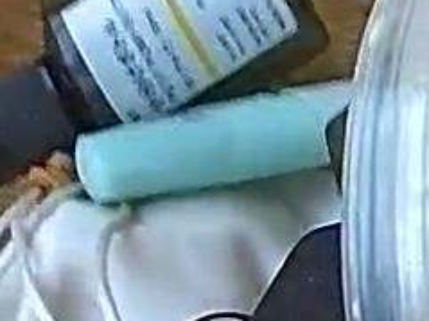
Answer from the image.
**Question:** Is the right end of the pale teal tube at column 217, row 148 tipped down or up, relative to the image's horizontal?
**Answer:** up

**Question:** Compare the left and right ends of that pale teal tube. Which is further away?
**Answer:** right

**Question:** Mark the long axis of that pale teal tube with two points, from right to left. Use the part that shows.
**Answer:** column 358, row 116 and column 76, row 179

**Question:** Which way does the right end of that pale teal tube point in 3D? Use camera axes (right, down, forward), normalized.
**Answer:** (0.95, -0.23, 0.22)

